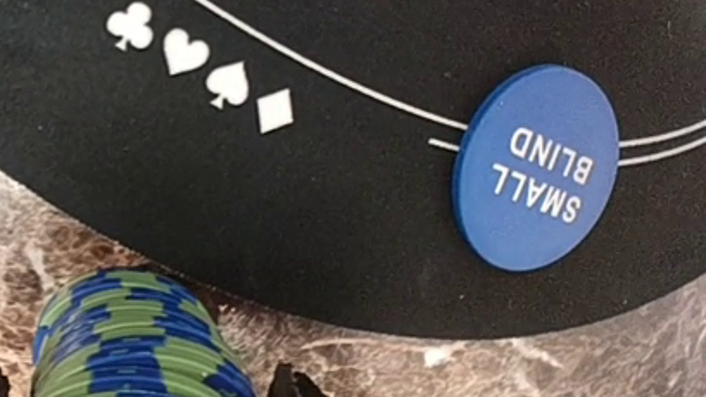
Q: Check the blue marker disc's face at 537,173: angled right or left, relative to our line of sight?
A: Right.
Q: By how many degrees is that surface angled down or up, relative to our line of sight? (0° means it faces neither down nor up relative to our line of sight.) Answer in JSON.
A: {"direction": "down", "degrees": 19}
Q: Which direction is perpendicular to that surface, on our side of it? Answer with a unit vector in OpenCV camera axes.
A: x=0.32, y=0.31, z=-0.89
